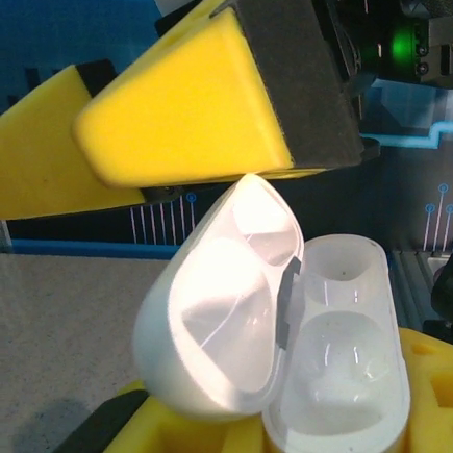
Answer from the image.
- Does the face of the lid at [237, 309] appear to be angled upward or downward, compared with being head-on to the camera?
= up
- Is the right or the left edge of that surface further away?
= right
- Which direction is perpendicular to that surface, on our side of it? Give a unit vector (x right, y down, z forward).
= (0.71, -0.46, -0.54)
